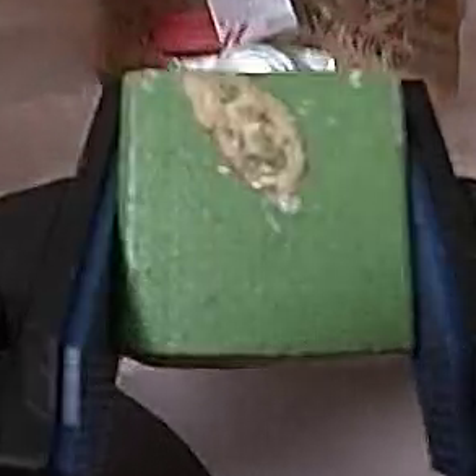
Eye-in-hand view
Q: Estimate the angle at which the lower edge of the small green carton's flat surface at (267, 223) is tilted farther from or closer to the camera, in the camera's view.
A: 9 degrees closer to the camera
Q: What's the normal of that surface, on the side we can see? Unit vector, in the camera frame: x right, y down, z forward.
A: x=-0.01, y=-0.14, z=-0.99
